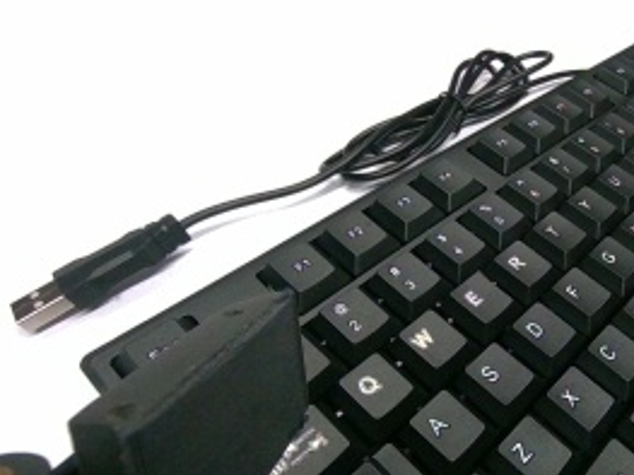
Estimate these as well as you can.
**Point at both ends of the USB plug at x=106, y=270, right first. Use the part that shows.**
x=181, y=226 and x=16, y=322

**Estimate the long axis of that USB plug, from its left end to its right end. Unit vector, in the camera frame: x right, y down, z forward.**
(0.79, -0.57, 0.25)

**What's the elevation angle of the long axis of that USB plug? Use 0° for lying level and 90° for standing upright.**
7°.

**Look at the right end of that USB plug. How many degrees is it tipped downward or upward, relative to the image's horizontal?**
30° up.

